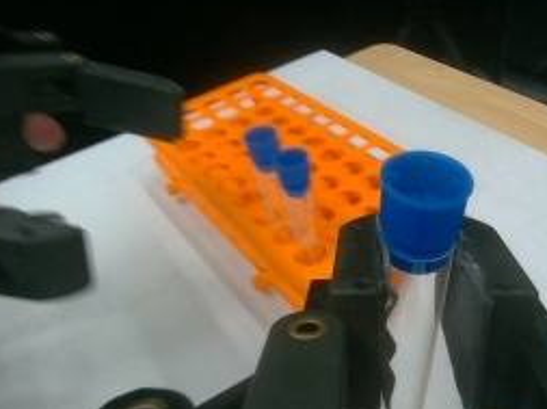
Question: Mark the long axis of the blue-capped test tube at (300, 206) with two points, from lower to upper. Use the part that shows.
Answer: (312, 263) and (288, 148)

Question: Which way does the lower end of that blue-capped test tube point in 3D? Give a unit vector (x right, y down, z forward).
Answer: x=0.18, y=0.68, z=0.71

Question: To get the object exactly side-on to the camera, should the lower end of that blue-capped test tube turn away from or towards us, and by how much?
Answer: Turn it towards us by 47°

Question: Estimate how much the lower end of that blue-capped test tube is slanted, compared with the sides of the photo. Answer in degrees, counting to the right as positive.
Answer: 12

